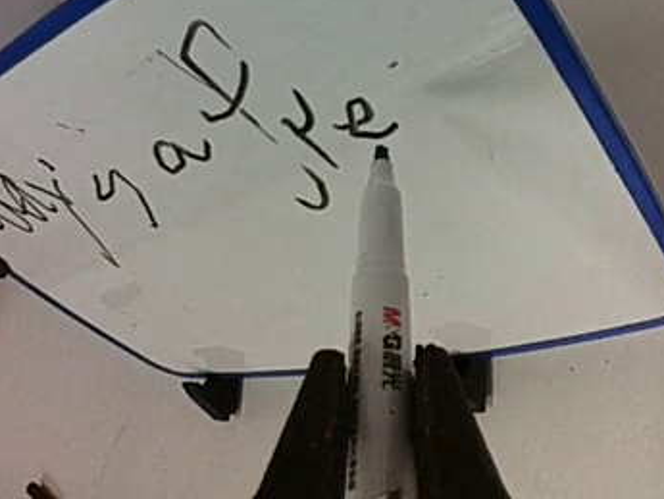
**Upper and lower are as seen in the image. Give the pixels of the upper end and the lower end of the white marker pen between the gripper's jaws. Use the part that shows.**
382,147 and 380,498

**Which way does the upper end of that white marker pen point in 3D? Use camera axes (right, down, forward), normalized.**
[0.07, -0.63, 0.78]

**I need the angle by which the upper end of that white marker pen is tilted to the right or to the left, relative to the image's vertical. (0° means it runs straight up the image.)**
0 deg.

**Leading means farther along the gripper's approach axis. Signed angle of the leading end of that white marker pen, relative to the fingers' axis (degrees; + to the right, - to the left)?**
0

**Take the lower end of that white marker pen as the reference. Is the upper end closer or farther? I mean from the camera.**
Farther.

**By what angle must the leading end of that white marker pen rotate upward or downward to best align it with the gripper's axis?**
Turn it 5 deg up.

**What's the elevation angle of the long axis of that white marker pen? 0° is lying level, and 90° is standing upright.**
27 deg.

